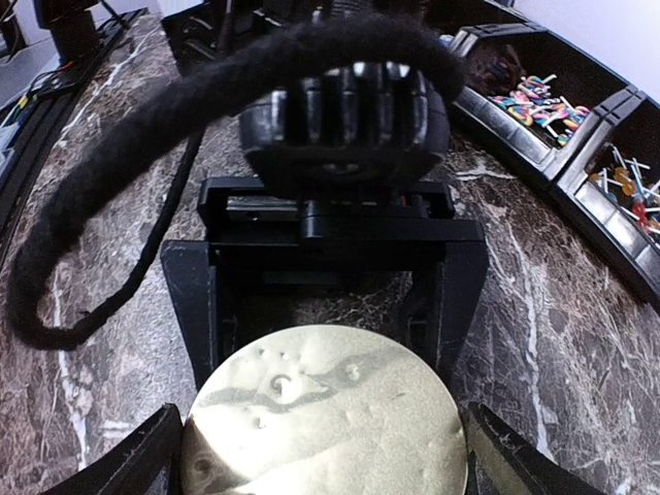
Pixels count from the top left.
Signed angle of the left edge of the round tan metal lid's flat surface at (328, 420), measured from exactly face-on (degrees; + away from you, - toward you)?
-2

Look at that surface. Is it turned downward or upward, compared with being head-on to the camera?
up

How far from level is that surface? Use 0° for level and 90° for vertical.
3 deg

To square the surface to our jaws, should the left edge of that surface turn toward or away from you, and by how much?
turn it away from me by 1 deg

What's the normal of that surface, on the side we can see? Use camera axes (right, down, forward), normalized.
[0.03, -0.61, -0.79]

